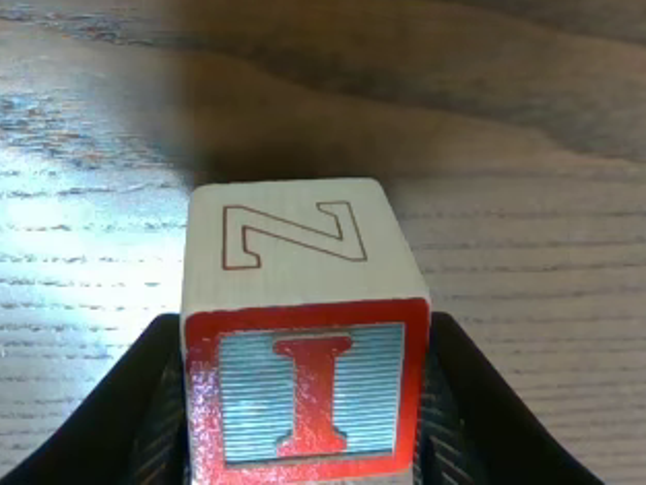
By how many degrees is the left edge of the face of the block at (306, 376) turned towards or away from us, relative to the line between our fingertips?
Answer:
6° towards.
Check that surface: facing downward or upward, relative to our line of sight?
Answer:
Down.
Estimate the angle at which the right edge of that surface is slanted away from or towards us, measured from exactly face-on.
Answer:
9° away.
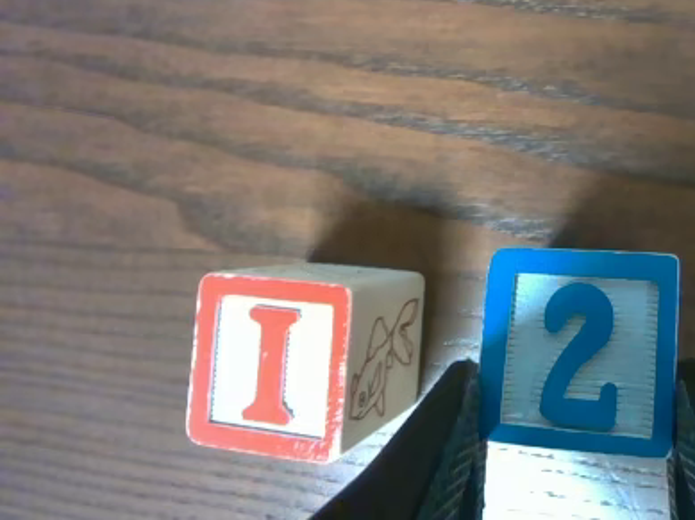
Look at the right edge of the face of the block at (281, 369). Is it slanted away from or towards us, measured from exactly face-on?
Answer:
Towards.
